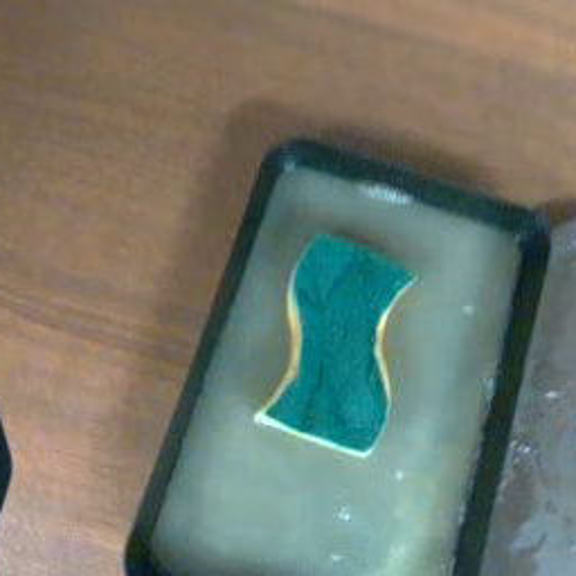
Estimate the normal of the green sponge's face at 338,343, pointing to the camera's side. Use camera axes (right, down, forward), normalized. (-0.03, -0.18, -0.98)
